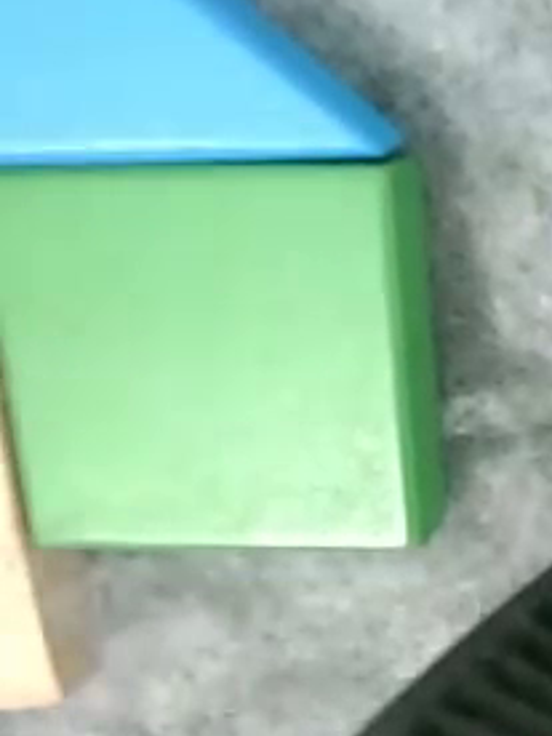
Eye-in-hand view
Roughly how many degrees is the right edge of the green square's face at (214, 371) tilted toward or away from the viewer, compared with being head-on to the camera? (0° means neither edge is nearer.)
29° toward the viewer
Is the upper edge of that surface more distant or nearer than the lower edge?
nearer
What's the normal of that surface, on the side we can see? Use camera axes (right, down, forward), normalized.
x=-0.43, y=0.31, z=-0.85
